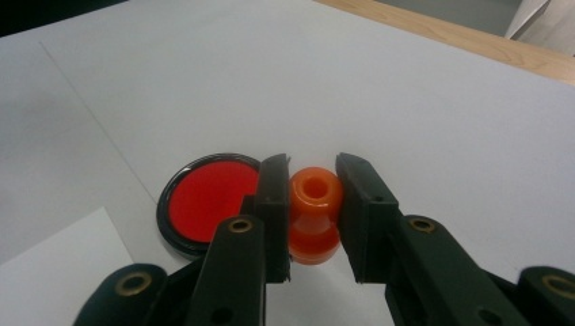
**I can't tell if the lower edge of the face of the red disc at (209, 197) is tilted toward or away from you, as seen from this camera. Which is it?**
toward

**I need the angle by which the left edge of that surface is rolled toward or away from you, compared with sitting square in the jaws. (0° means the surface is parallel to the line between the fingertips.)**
away by 3°

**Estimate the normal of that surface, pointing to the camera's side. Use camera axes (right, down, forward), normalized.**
[-0.05, -0.67, -0.74]

